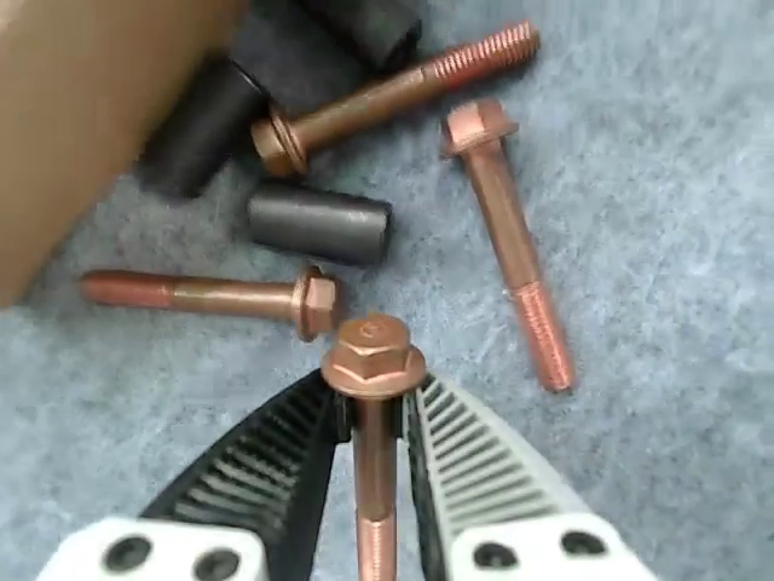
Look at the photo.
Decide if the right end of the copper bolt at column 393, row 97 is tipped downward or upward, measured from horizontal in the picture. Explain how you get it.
Ends: right column 538, row 32; left column 259, row 156
Result: up

